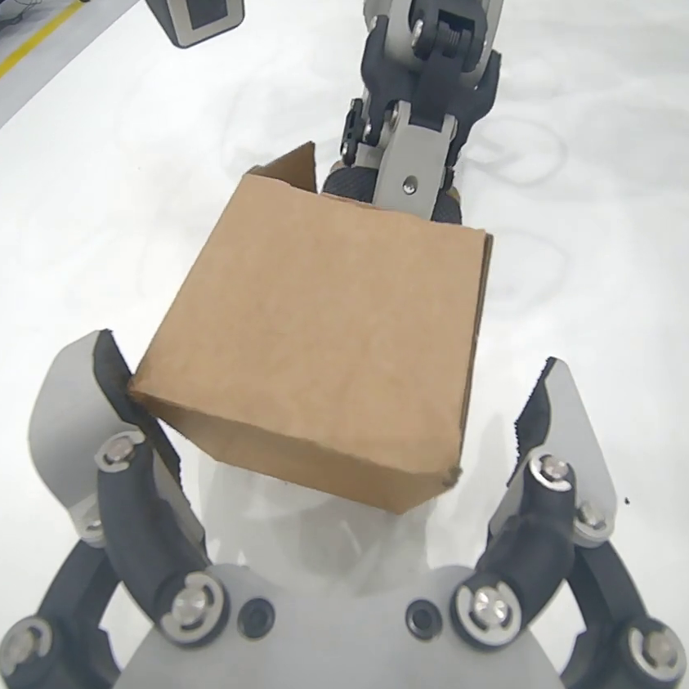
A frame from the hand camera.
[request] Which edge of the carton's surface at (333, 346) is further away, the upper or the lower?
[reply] the upper edge
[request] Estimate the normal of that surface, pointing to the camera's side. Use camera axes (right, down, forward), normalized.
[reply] x=0.01, y=-0.49, z=-0.87
